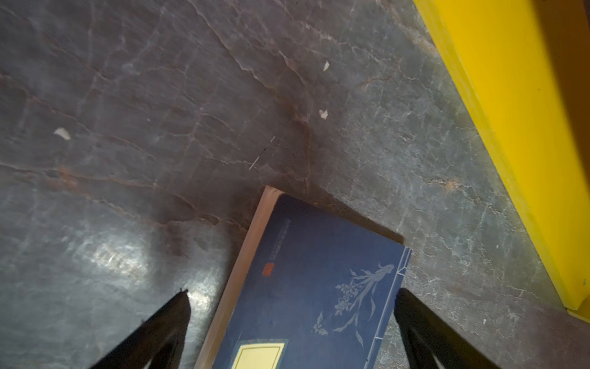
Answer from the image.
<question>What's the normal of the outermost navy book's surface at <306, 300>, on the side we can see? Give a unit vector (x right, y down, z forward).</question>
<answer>(0.43, 0.08, -0.90)</answer>
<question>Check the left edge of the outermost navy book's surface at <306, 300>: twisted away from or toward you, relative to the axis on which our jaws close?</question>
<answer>Toward me</answer>
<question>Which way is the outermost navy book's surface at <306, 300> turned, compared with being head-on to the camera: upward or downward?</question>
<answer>Downward</answer>
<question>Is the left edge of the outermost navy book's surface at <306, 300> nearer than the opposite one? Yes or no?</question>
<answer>Yes</answer>
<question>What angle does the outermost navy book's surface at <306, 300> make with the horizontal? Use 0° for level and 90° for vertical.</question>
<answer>4 degrees</answer>
